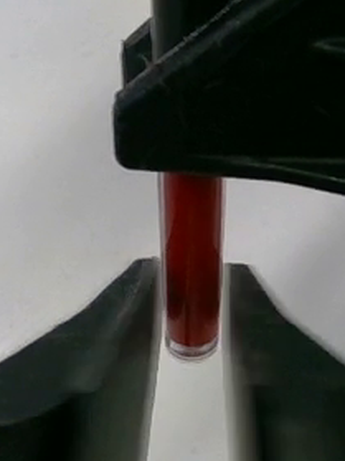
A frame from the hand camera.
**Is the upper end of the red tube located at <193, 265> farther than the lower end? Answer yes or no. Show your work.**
Ends: upper <195, 174>; lower <192, 359>
Axis, lower to upper (right, down, forward): x=-0.01, y=-0.77, z=-0.64
Result: No

